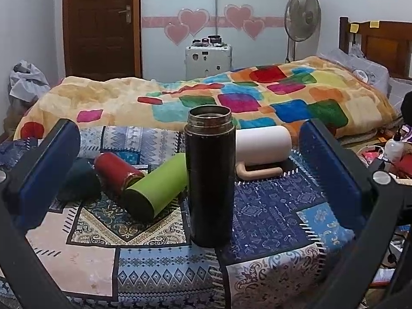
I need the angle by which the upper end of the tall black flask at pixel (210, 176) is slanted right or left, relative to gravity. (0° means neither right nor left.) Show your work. Ends: upper (210, 105); lower (209, 247)
Axis, lower to upper (right, down, forward): x=-0.01, y=-0.91, z=-0.42
Up: x=-0.01, y=-0.90, z=-0.44
Result: 0°
